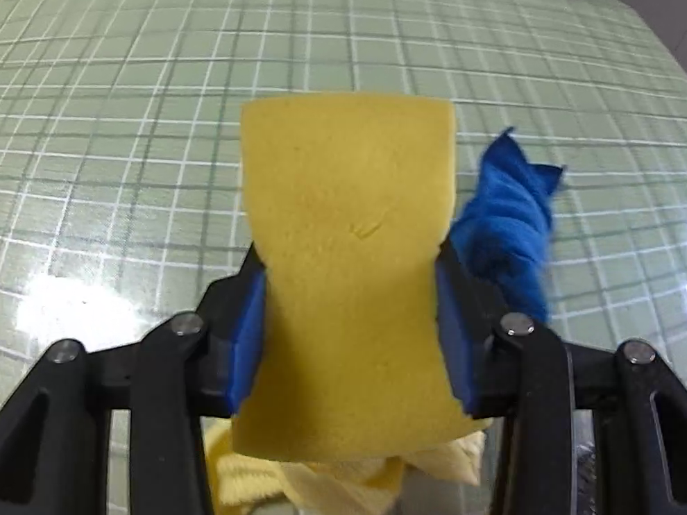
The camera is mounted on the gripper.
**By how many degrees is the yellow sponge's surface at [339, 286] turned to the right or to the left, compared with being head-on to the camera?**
Right by 2 deg.

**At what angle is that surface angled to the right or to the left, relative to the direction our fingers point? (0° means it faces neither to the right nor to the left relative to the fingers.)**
Right by 3 deg.

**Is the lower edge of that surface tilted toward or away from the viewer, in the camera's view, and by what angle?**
0 deg.

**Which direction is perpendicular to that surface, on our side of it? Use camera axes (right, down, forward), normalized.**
[0.05, -0.07, -1.00]

